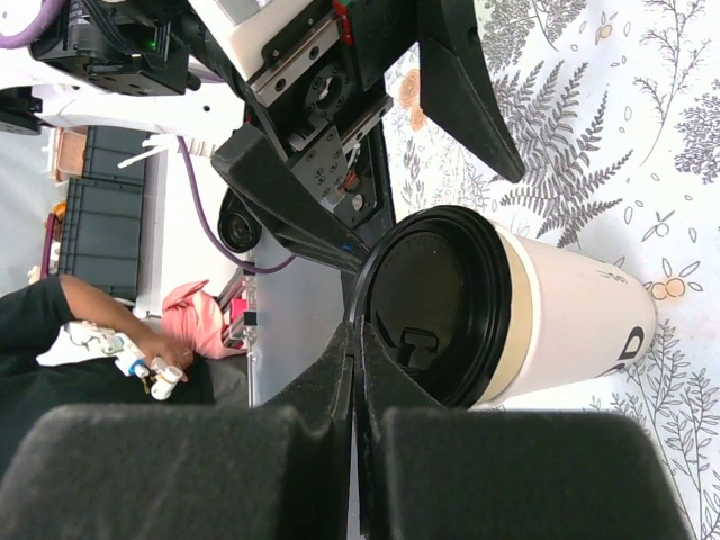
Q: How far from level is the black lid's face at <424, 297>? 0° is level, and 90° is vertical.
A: 63°
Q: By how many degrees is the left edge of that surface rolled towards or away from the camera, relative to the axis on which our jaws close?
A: 3° towards
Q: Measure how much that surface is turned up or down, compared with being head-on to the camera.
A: 1° up
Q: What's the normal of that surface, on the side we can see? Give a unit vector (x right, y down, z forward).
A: (0.04, -0.08, -1.00)
